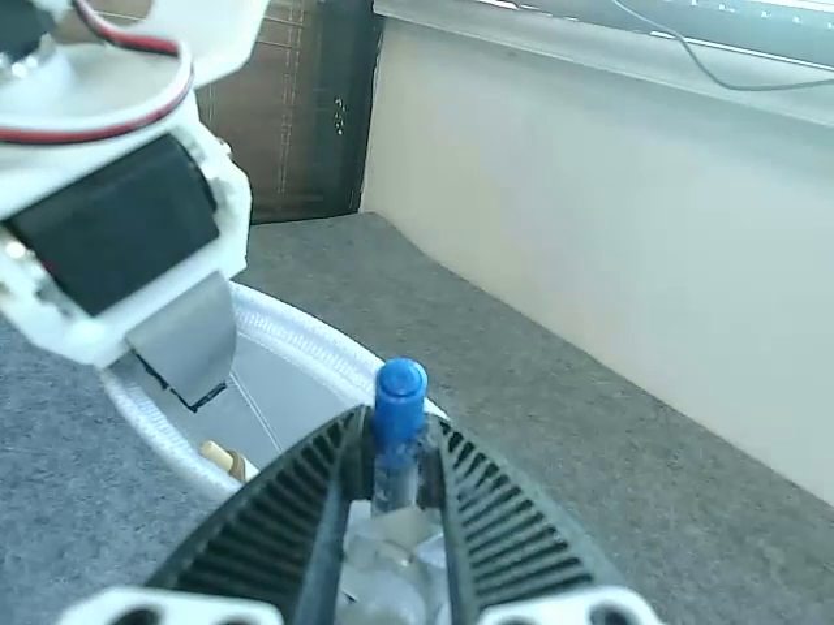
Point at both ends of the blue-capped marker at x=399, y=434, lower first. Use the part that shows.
x=395, y=514 and x=403, y=358
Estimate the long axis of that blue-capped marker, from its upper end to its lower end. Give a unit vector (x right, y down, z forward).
[-0.06, 0.96, 0.29]
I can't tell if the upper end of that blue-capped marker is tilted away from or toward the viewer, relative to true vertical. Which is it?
away
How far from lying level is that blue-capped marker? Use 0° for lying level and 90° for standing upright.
76 degrees
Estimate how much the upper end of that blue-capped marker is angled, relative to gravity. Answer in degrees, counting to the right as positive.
-6
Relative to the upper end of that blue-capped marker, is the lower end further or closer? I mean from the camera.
further
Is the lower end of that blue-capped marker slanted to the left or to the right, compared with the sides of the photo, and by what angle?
3 degrees left
